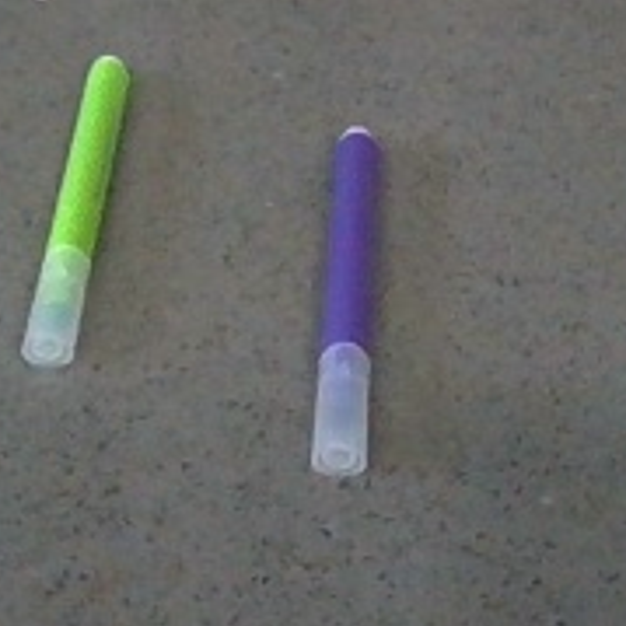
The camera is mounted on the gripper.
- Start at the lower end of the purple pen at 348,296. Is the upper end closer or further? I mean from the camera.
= further
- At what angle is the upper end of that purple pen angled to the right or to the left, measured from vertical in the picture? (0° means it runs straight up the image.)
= 4 degrees right
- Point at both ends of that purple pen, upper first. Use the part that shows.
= 360,127 and 337,474
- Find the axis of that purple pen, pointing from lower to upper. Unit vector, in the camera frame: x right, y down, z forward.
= x=0.07, y=-0.76, z=0.65
